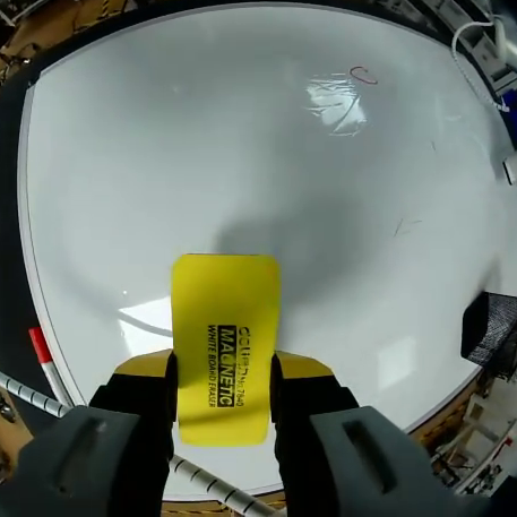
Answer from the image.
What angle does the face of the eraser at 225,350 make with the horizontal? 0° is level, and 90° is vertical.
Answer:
3 deg
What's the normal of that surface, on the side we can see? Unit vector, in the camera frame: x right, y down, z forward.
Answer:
[0.16, -0.02, -0.99]
